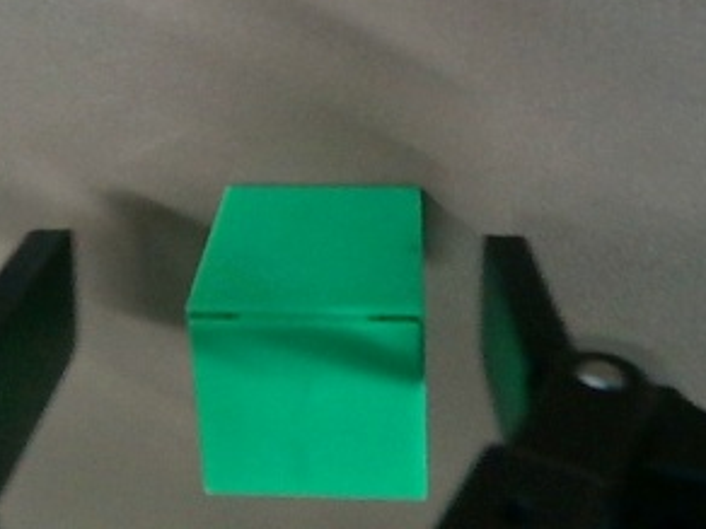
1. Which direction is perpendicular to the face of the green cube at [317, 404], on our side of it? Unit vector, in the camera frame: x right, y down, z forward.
(-0.08, 0.52, -0.85)
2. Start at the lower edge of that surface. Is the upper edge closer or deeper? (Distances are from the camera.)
closer
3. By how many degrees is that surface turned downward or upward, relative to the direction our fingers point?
down by 8°
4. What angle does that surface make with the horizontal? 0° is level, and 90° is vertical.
3°
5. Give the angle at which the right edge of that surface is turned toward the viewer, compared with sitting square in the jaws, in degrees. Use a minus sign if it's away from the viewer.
5
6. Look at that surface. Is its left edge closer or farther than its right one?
farther
